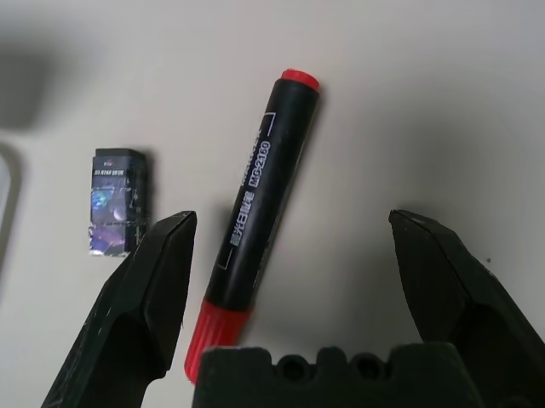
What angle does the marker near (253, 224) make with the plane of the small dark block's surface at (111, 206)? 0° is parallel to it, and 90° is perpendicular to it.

3°.

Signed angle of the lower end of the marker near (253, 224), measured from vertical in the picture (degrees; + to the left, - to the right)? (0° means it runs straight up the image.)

18

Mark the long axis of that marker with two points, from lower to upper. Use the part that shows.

(199, 386) and (303, 72)

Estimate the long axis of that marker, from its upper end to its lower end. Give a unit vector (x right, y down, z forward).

(-0.31, 0.95, -0.01)

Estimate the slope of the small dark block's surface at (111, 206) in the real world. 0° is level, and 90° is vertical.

7°.

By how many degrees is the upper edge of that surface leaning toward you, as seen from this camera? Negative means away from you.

-4

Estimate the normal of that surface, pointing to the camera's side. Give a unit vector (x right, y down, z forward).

(0.03, -0.06, -1.00)

